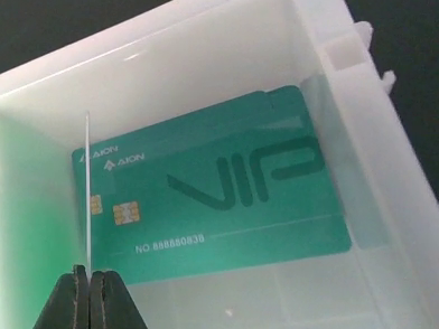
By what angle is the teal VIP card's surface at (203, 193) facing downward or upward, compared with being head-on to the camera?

up by 7 degrees

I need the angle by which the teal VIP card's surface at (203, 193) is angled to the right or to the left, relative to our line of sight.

left by 11 degrees

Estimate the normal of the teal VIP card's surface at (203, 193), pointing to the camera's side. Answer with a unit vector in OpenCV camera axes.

x=-0.16, y=-0.18, z=-0.97

